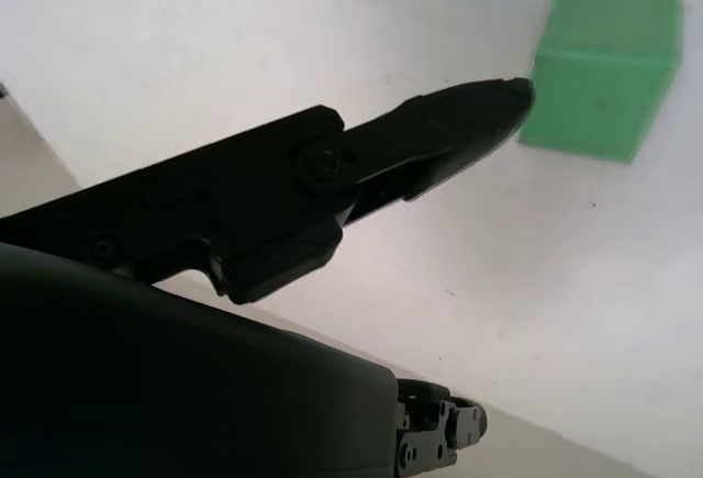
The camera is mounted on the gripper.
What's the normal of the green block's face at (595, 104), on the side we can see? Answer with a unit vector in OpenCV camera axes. (-0.37, 0.74, -0.56)
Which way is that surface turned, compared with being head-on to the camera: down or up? Down.
